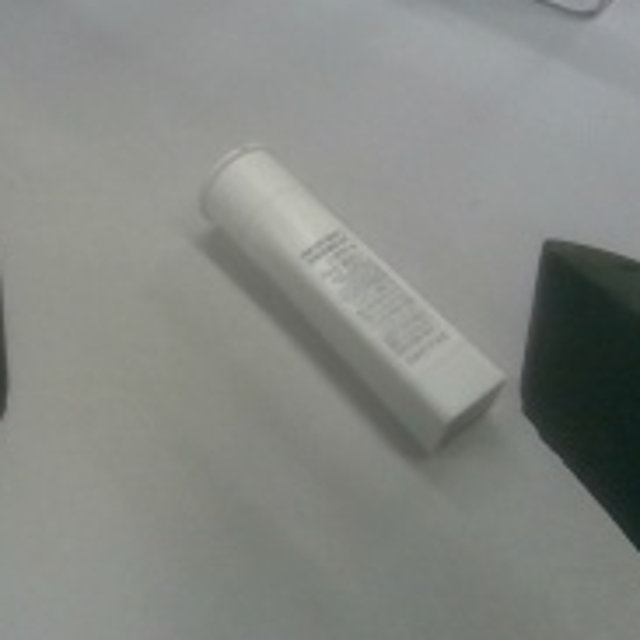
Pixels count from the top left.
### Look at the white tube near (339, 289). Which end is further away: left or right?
left

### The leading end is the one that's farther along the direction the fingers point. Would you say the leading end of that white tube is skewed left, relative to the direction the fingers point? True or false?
true

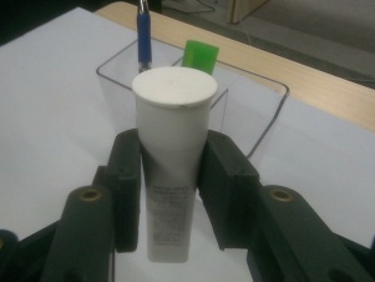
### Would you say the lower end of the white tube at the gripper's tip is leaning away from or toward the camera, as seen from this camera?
away

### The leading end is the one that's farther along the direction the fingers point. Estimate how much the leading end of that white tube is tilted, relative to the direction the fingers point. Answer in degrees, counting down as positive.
72

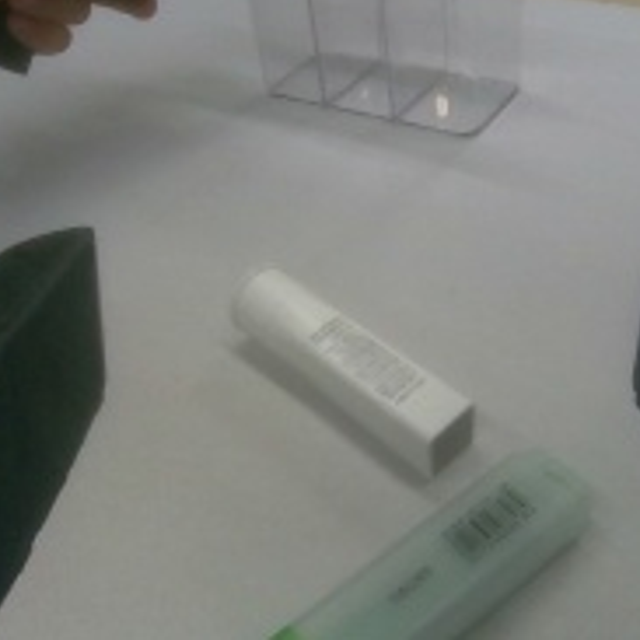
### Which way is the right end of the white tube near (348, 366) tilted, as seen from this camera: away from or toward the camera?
toward

